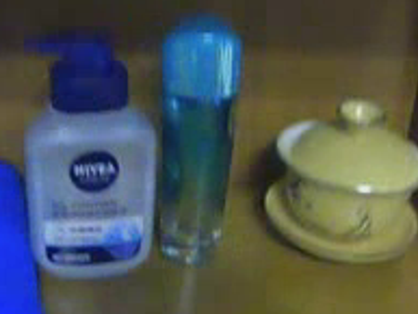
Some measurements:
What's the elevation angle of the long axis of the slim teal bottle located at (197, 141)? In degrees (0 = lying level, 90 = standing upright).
88°
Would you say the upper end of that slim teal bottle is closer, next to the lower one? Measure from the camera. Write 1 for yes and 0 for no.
1
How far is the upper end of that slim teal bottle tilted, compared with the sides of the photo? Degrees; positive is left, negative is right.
-3
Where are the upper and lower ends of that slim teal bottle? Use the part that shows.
(200, 17) and (186, 265)
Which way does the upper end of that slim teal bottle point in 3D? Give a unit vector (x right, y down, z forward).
[0.07, -0.88, -0.48]
